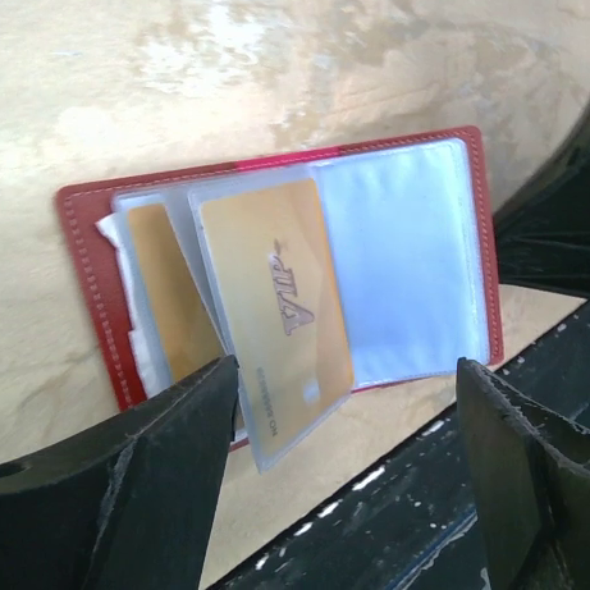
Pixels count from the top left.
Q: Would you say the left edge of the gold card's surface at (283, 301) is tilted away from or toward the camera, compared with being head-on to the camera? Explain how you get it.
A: Normal (right, down, forward): (0.77, -0.03, -0.64)
Result: Toward
